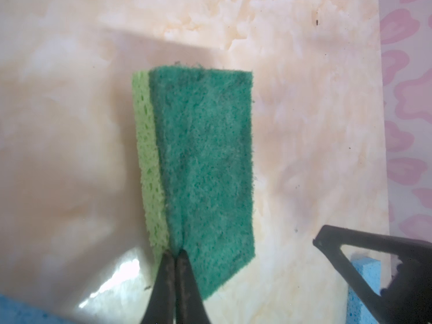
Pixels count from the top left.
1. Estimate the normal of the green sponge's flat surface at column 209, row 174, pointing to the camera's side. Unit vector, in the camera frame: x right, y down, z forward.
(0.73, 0.12, -0.67)
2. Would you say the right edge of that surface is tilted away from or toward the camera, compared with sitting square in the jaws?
Away.
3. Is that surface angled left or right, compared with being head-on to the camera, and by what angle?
46 deg right.
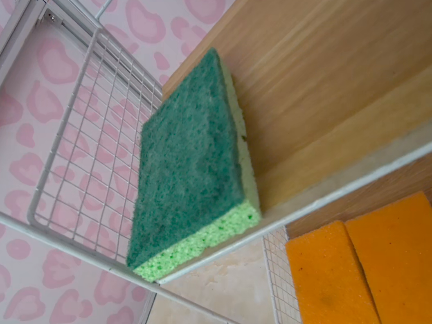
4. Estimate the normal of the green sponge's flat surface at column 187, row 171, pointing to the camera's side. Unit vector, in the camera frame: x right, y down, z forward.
(-0.66, -0.49, -0.57)
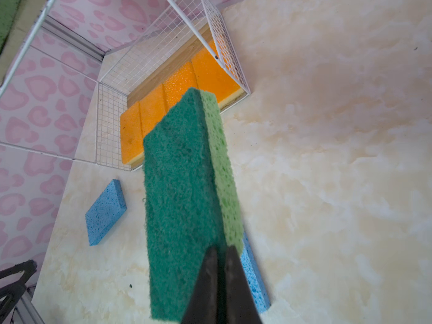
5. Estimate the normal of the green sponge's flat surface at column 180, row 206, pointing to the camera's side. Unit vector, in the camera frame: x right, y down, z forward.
(-0.71, -0.12, -0.70)
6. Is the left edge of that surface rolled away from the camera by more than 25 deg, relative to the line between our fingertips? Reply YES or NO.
YES
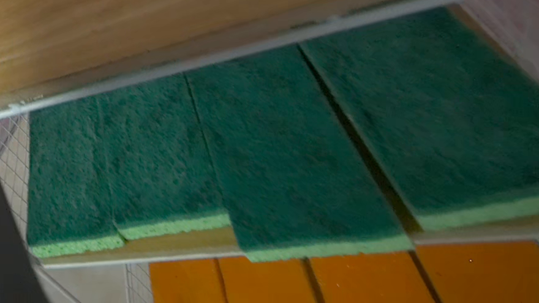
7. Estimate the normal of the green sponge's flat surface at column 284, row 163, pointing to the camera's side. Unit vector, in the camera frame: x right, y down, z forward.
(-0.25, -0.41, -0.88)
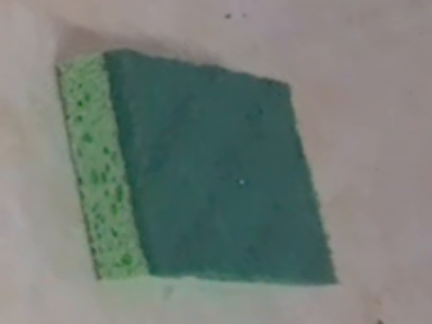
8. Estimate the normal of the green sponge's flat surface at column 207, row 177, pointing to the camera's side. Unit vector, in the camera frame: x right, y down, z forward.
(0.89, -0.21, -0.41)
